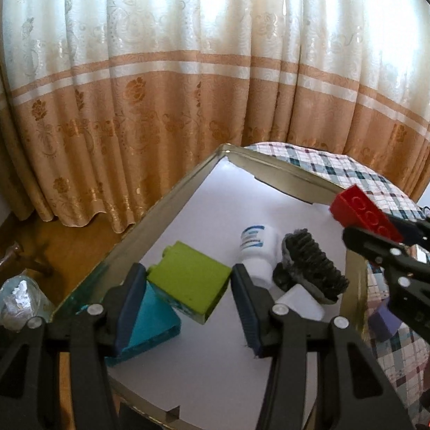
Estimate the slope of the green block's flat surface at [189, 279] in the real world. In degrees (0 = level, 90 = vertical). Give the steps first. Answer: Normal (right, down, forward): [0.03, -0.67, -0.74]
Up: [0.12, -0.71, -0.70]
Result: 7°
